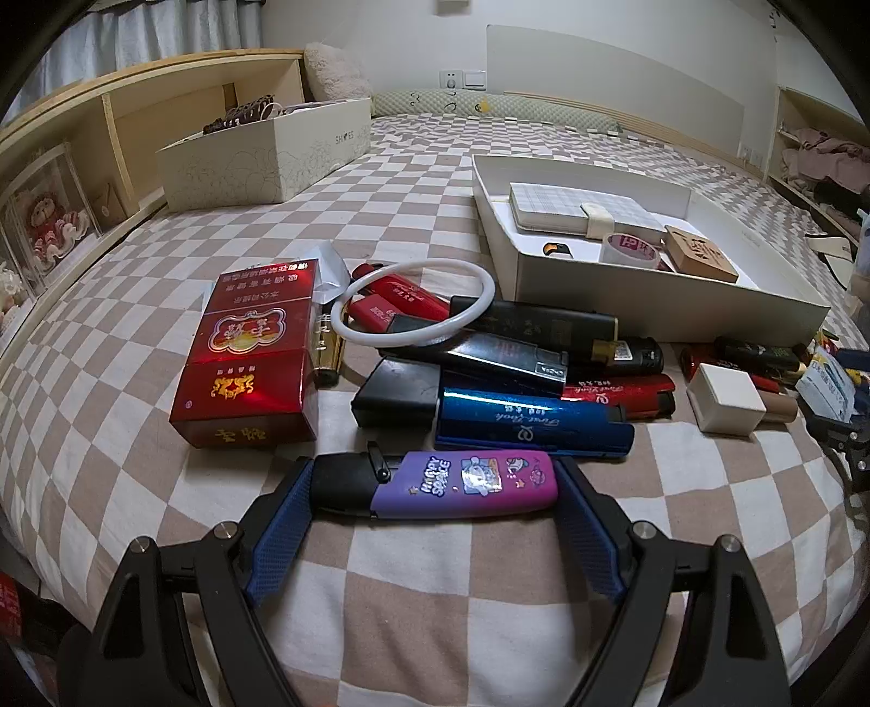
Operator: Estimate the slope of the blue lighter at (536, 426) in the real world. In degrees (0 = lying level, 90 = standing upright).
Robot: 1 deg
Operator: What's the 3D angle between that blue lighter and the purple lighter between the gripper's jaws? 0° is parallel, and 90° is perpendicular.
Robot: 13 deg
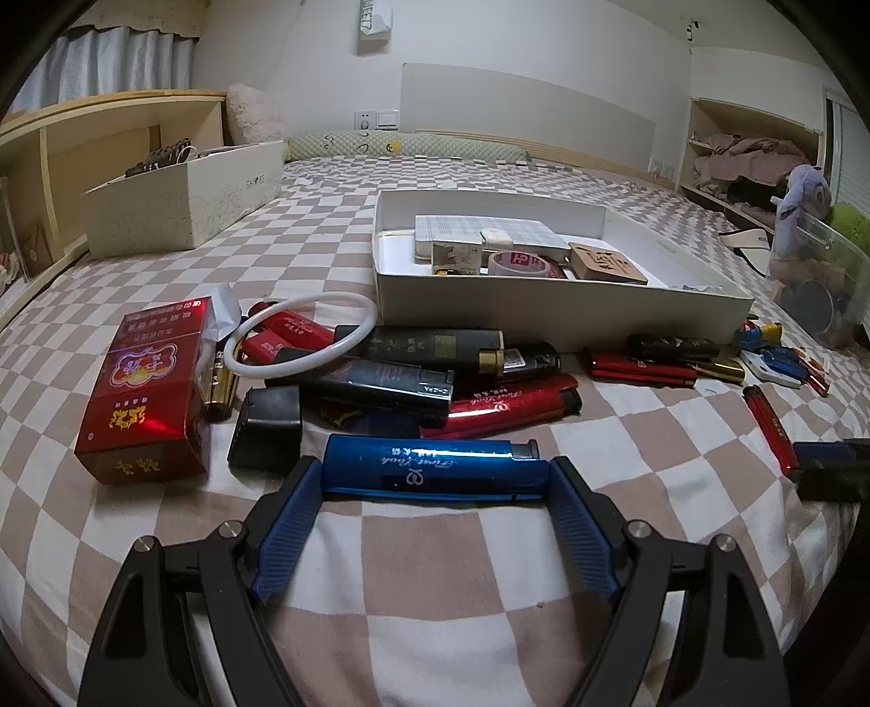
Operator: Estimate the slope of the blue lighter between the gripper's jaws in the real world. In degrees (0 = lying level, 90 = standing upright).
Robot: 2 deg
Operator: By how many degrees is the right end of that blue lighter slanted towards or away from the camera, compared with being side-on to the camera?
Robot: Away from the camera by 2 deg
